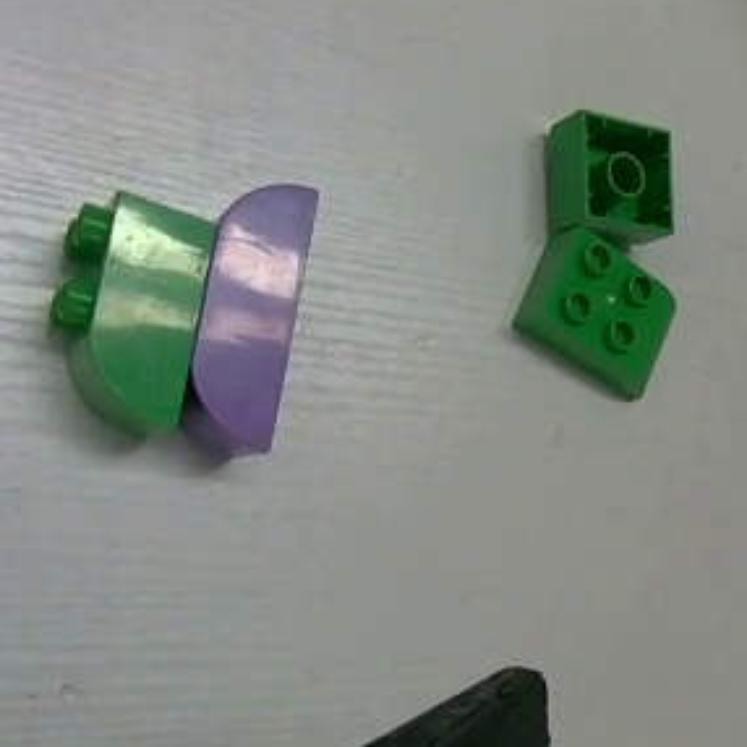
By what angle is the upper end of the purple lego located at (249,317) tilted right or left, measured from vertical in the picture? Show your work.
Ends: upper (279,177); lower (219,454)
Result: right by 12 degrees
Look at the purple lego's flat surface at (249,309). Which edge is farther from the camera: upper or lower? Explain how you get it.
Normal (right, down, forward): x=0.33, y=-0.12, z=-0.94
Result: upper
